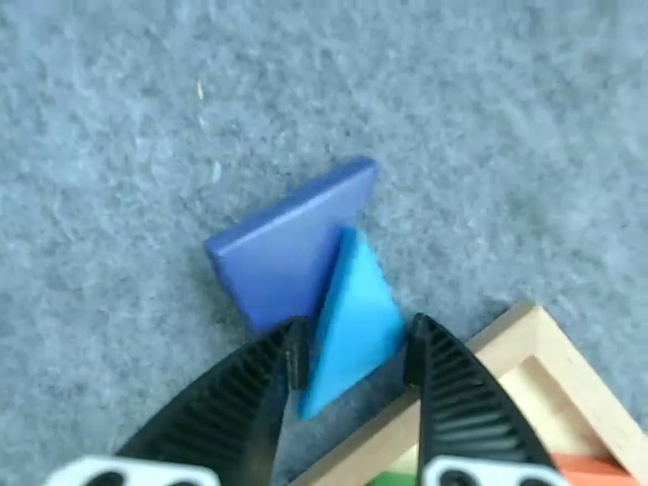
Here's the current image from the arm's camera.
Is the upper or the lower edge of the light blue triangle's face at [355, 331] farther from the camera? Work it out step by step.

Normal (right, down, forward): [0.36, 0.16, -0.92]
Result: The lower edge.

